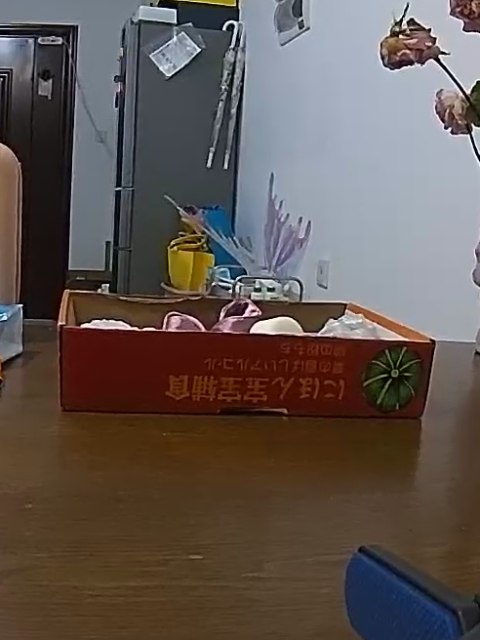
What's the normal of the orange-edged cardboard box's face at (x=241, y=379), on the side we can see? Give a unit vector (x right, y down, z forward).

[0.21, 0.22, -0.95]

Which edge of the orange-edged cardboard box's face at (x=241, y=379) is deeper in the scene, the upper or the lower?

lower

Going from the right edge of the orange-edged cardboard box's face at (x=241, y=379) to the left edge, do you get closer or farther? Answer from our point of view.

closer

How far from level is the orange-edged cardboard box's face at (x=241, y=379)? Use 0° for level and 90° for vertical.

87°

